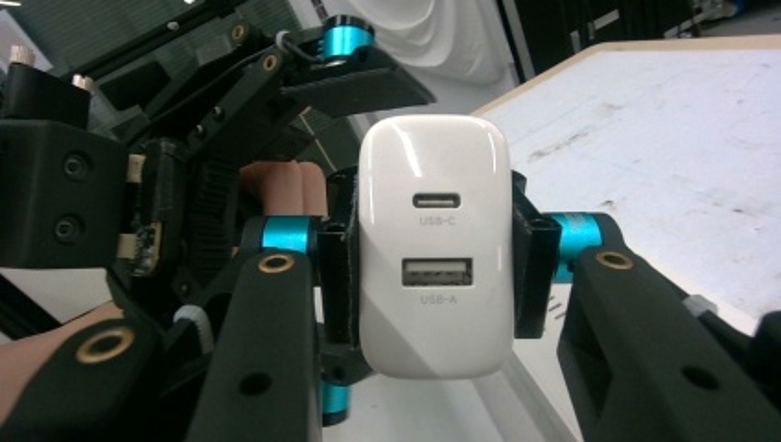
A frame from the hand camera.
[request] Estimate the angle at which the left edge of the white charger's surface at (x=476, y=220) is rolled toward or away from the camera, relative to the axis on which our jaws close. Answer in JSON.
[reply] {"direction": "away", "degrees": 2}
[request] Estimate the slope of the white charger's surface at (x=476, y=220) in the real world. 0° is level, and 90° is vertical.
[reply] 59 degrees
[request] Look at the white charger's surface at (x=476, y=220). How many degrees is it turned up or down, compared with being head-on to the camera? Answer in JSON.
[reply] {"direction": "up", "degrees": 4}
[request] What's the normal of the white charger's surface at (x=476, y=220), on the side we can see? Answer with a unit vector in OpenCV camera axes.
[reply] x=-0.03, y=-0.07, z=-1.00
